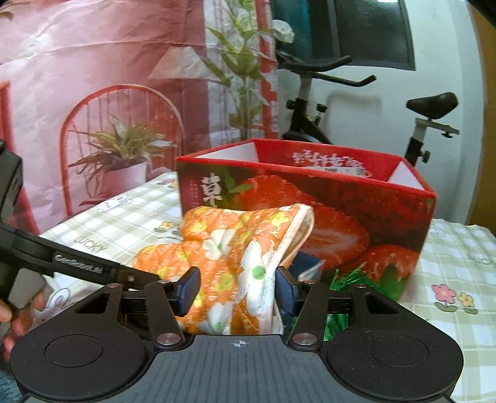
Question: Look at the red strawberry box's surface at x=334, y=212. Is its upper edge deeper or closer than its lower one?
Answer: Closer.

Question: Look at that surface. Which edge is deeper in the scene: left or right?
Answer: Left.

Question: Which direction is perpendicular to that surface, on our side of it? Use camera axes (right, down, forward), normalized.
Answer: (-0.48, 0.33, -0.81)

